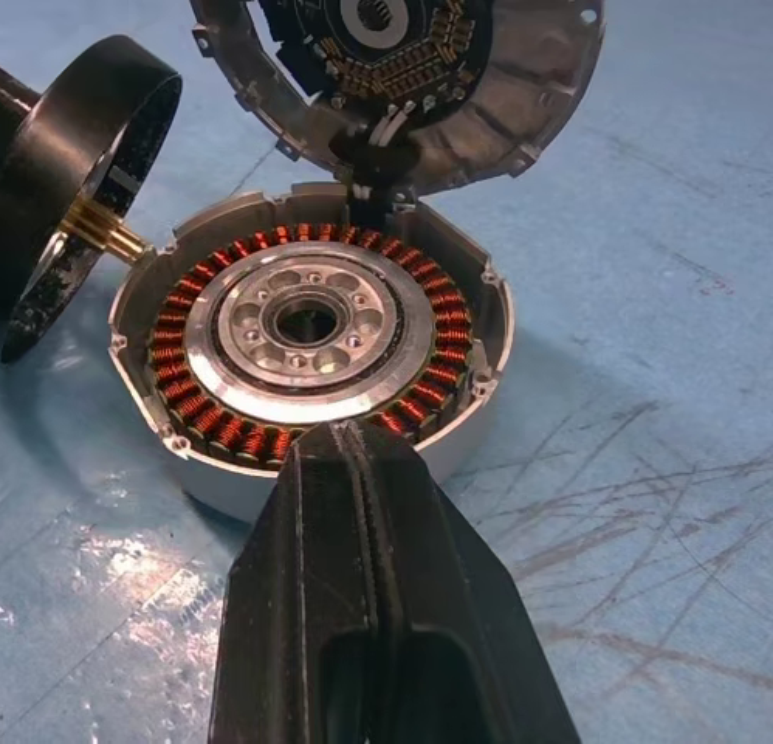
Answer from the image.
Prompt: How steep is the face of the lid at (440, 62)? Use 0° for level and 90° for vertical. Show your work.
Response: Normal (right, down, forward): [-0.47, 0.69, -0.55]
Up: [0.10, -0.59, -0.80]
Result: 89°

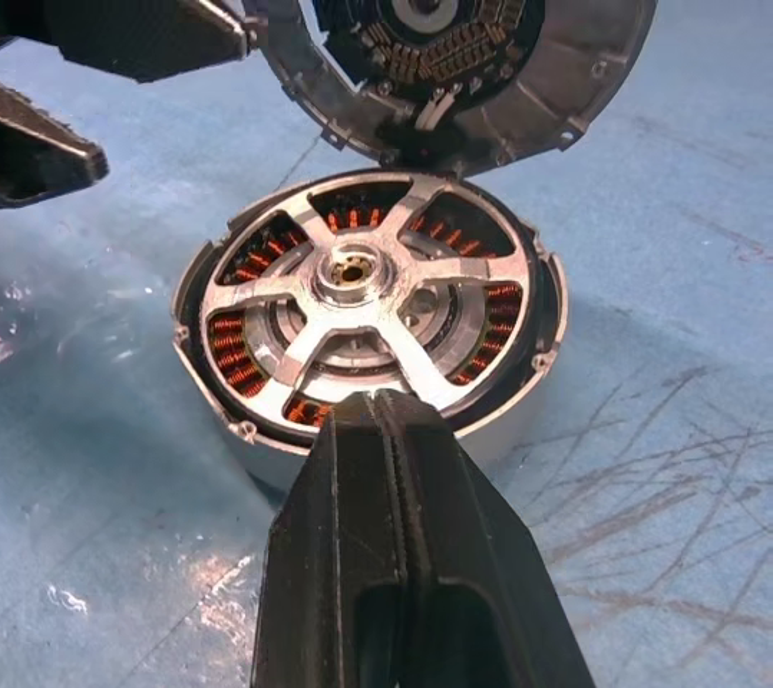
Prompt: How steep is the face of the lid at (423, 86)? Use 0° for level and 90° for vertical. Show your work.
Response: Normal (right, down, forward): [-0.37, 0.72, -0.58]
Up: [0.02, -0.60, -0.80]
Result: 89°

